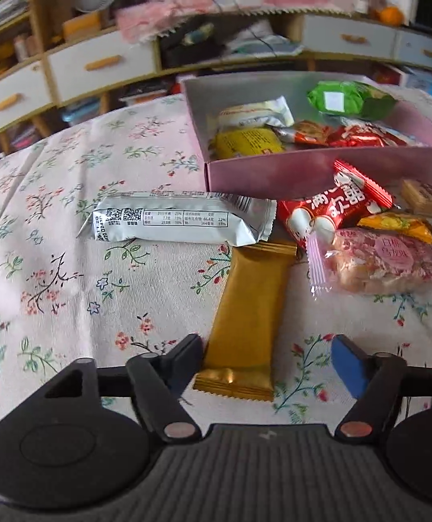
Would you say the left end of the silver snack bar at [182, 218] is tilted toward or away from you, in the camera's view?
Away.
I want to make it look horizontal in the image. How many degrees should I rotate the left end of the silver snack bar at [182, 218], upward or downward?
Turn it 1° down.
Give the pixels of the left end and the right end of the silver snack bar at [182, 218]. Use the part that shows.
[91, 218] and [275, 220]
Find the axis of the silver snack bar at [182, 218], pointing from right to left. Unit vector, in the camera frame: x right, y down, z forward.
x=-0.99, y=-0.04, z=0.16
